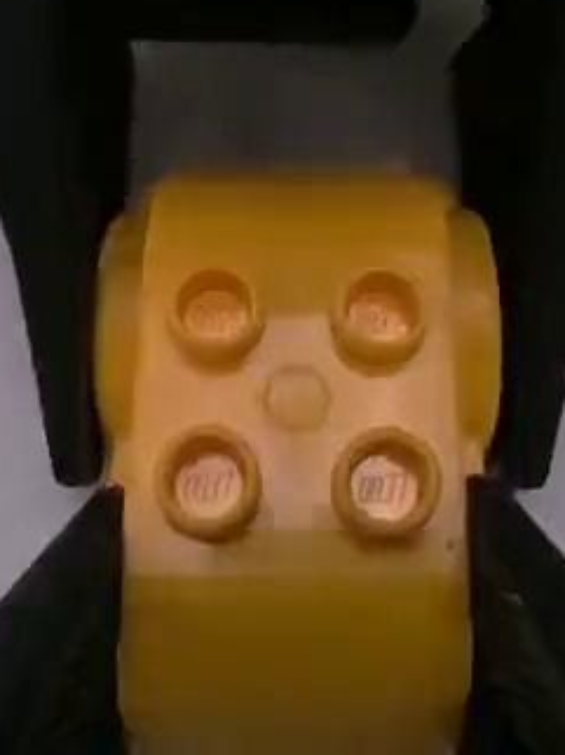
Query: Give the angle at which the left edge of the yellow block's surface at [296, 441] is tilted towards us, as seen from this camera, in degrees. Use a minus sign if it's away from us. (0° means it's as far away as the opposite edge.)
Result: 1
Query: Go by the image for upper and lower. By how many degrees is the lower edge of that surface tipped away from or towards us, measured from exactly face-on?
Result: 14 degrees towards
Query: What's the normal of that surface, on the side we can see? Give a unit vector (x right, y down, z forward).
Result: (0.00, -0.31, -0.95)
